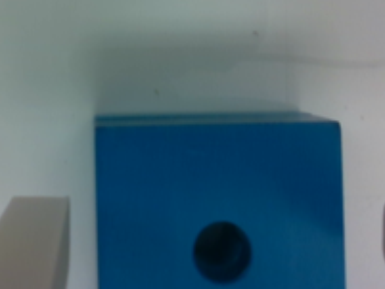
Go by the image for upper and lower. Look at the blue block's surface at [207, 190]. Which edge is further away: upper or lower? lower
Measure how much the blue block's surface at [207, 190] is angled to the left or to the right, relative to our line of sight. 12° right
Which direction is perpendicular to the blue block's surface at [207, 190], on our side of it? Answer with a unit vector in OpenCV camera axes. [0.19, 0.14, -0.97]
